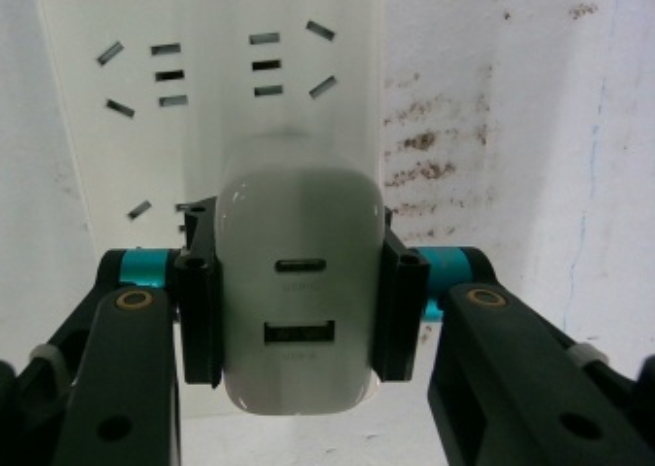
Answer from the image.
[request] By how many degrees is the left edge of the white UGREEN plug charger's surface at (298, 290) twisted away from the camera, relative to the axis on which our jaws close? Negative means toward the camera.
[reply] -1
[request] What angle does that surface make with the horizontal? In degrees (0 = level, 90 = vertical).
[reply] 5°
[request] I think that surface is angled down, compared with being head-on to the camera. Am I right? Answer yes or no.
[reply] yes
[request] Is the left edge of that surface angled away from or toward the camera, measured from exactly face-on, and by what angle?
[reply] toward by 8°
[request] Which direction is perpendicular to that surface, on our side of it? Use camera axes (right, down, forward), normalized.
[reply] x=0.20, y=0.26, z=-0.94
